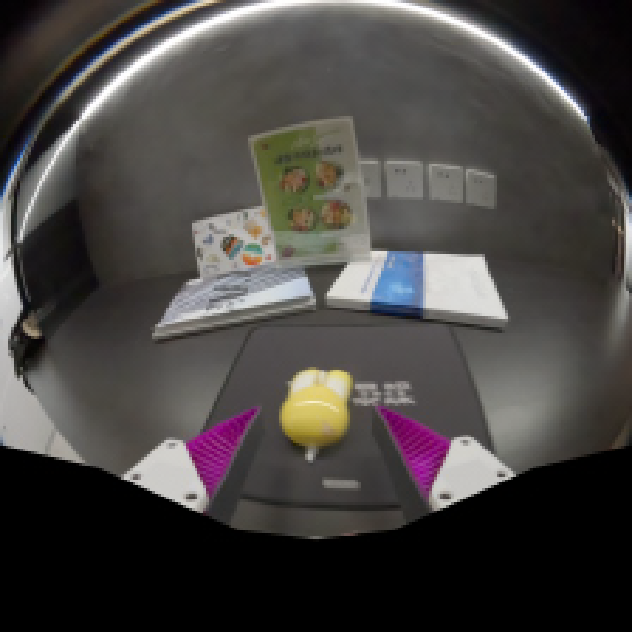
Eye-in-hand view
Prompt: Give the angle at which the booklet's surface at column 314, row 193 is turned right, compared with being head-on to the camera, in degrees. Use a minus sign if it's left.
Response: -9

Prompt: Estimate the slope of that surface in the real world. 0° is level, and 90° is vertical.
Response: 90 deg

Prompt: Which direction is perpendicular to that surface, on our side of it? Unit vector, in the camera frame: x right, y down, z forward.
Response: [-0.16, 0.56, -0.82]

